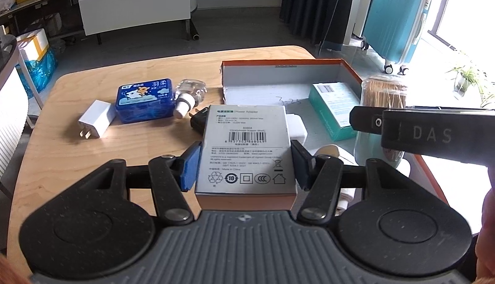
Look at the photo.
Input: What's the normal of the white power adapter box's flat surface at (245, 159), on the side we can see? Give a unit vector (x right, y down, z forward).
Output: x=-0.01, y=-0.63, z=-0.78
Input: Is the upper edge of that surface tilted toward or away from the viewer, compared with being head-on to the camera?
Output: away
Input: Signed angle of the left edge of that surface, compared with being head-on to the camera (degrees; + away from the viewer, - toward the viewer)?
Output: 1
